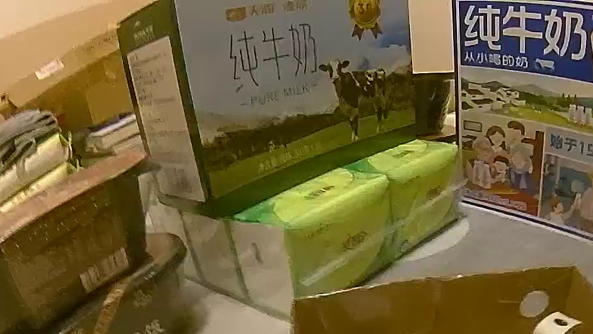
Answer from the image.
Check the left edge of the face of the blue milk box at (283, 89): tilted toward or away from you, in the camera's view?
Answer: Toward me
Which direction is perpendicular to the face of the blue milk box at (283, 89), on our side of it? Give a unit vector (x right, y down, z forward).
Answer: (0.64, 0.11, -0.76)
